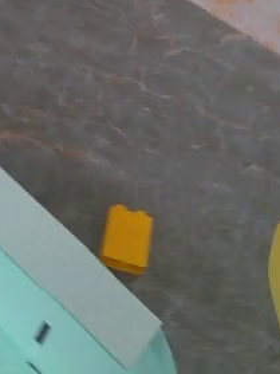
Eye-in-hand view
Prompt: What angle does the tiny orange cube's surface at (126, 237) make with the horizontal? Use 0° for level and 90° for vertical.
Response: 1 deg.

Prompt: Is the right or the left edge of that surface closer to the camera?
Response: Left.

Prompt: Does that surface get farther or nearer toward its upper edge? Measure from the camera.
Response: Farther.

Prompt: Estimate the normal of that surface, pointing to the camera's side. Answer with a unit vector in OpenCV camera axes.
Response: x=0.25, y=-0.47, z=-0.84

